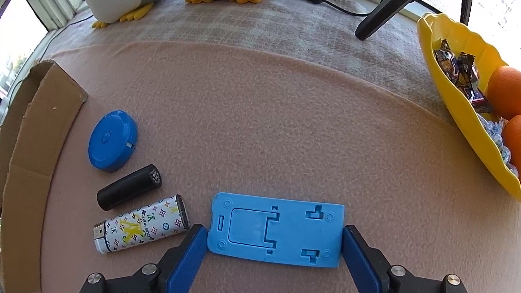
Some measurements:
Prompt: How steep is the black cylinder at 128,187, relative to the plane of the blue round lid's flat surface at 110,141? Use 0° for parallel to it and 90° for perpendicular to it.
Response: 2 degrees

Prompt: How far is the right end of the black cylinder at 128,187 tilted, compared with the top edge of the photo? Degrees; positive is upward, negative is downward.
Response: 28

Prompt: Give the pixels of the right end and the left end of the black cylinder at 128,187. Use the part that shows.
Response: 159,171 and 98,204

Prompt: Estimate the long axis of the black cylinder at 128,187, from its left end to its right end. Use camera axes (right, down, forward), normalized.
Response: x=0.92, y=-0.38, z=0.08

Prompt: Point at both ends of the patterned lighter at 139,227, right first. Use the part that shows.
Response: 186,211 and 94,242

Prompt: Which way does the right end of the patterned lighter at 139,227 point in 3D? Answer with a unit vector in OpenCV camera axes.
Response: x=0.94, y=-0.33, z=0.07

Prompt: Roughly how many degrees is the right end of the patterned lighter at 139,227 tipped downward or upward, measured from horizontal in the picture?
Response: 19 degrees upward

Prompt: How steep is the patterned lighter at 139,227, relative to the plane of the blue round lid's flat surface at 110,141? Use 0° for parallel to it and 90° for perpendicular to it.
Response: 1 degree

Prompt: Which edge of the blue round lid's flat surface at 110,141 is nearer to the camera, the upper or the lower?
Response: the lower edge

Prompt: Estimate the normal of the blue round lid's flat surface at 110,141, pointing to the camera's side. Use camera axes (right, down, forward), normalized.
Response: x=-0.04, y=-0.36, z=-0.93

